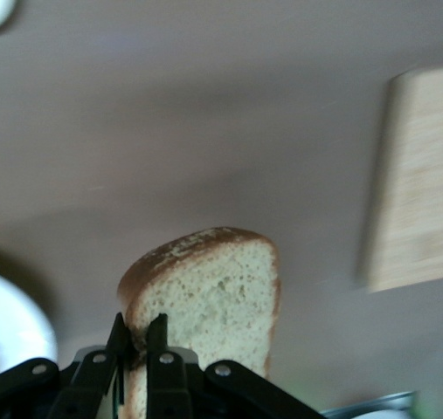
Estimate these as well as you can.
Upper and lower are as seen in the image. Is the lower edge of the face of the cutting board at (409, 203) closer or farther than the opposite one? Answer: Farther
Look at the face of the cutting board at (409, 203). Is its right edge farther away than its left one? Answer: Yes
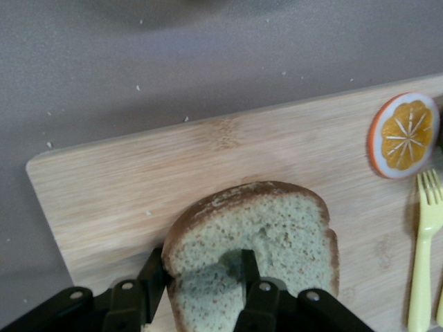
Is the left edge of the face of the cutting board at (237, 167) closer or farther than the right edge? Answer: Closer
